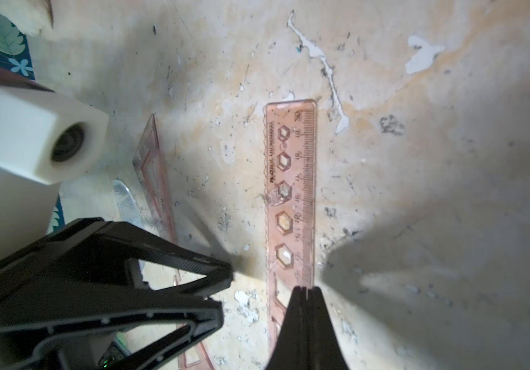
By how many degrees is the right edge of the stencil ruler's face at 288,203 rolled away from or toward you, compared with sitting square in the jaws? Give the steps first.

Normal (right, down, forward): x=-0.67, y=0.16, z=-0.72
Line between the fingertips: x=0.98, y=0.01, z=-0.19
Result: toward by 31°

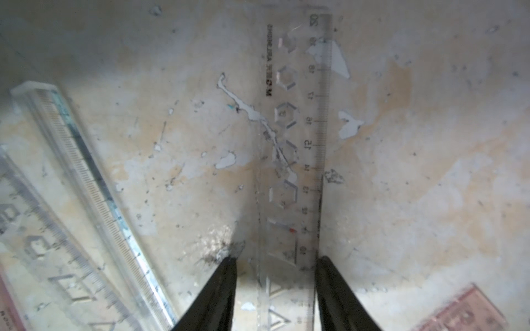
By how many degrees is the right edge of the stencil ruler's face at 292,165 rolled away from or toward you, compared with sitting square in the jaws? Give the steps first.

Normal (right, down, forward): x=-0.06, y=0.20, z=-0.98
Line between the fingertips: x=1.00, y=0.01, z=-0.05
Result: toward by 1°

